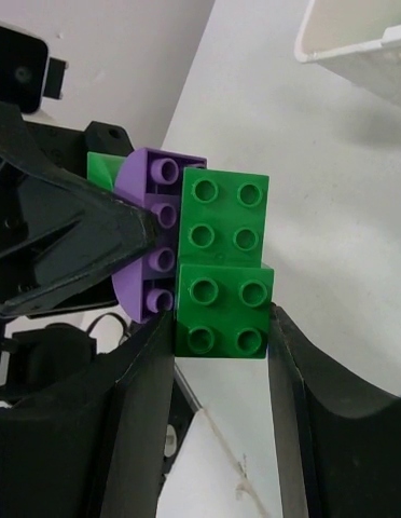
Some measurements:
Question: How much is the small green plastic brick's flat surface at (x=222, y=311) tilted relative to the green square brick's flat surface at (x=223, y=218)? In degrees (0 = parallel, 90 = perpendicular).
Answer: 5 degrees

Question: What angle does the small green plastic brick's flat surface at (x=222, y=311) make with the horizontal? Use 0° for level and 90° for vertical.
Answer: 64 degrees

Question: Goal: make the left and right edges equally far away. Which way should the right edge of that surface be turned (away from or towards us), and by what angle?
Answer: turn it towards us by 5 degrees

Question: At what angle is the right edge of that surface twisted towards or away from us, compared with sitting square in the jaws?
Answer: away by 7 degrees

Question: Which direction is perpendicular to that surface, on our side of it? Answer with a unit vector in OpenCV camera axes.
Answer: [0.03, 0.03, -1.00]

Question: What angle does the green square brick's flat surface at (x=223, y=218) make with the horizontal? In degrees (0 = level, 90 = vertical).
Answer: 67 degrees

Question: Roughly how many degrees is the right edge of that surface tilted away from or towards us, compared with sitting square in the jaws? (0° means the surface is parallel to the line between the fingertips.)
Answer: away by 12 degrees

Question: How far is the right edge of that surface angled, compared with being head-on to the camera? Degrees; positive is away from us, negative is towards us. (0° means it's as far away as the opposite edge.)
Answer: 9

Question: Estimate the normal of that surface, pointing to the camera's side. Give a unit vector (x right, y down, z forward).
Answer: [0.11, -0.01, -0.99]

